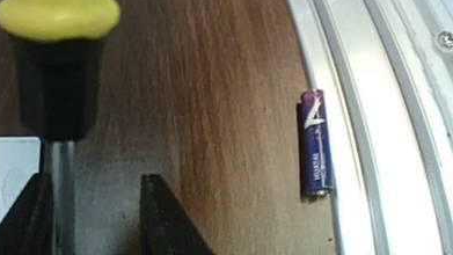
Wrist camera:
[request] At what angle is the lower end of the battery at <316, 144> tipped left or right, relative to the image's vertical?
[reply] Right by 4 degrees
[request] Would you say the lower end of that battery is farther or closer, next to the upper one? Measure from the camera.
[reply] Closer
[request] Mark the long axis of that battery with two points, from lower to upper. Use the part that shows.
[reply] <318, 198> and <311, 90>
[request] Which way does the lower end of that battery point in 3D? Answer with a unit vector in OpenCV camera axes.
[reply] (-0.03, 0.90, -0.43)
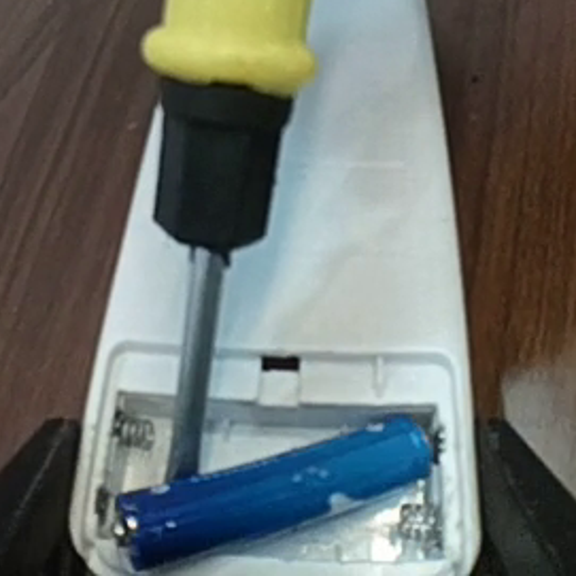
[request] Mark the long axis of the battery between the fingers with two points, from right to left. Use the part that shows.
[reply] <432, 442> and <116, 536>
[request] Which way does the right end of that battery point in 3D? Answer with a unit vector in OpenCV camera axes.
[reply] (0.94, -0.26, 0.21)
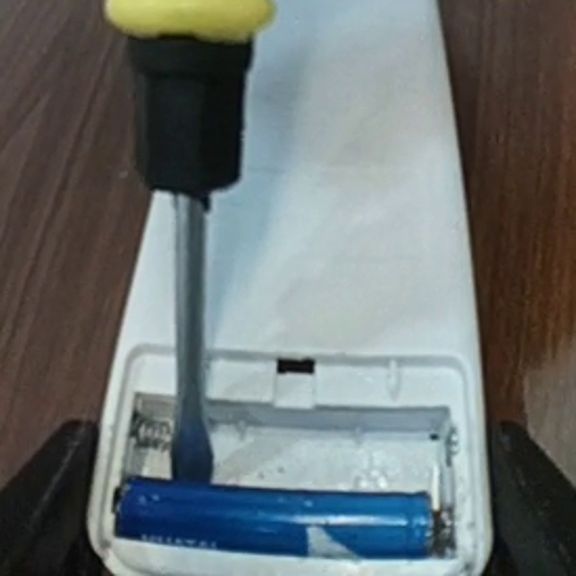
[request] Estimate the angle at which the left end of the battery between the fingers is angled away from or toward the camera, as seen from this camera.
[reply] Away by 5 degrees
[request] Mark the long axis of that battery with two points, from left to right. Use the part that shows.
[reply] <116, 506> and <435, 527>
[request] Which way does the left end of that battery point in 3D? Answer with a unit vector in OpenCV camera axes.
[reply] (-1.00, -0.04, 0.08)
